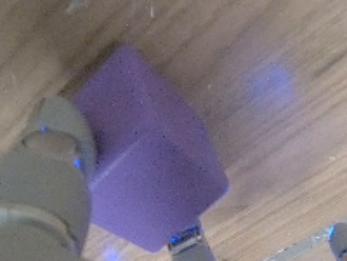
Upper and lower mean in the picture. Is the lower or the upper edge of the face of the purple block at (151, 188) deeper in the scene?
Lower.

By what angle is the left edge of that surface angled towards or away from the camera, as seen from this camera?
10 degrees towards.

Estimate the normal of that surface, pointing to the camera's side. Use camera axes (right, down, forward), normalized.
[0.16, 0.54, -0.83]

